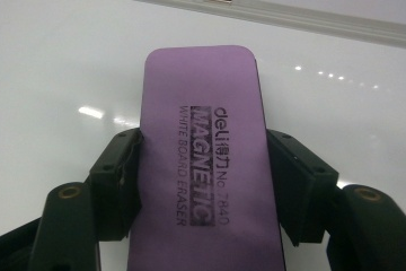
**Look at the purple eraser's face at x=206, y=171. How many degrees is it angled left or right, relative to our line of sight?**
right by 2°

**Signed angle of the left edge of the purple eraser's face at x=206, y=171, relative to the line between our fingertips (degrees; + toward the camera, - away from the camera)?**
-5

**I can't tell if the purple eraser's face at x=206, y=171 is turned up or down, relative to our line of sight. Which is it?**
up

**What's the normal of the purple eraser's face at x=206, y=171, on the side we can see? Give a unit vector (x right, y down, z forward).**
x=0.02, y=-0.34, z=-0.94

